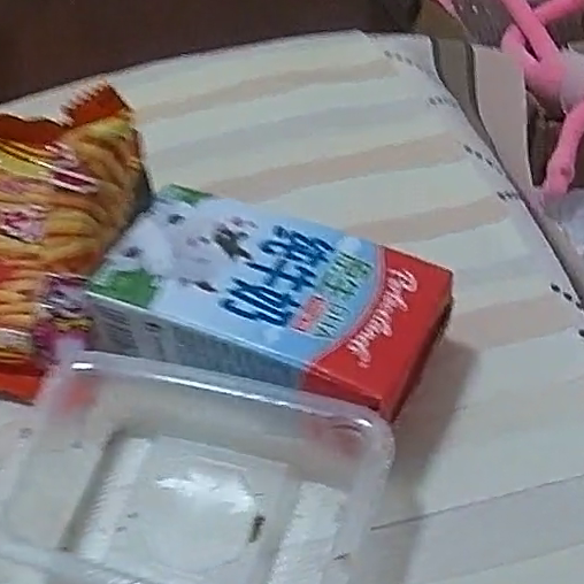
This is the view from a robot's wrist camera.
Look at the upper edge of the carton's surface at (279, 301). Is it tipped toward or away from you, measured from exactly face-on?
away from me
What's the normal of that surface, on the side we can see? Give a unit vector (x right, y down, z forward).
x=-0.02, y=-0.65, z=-0.76
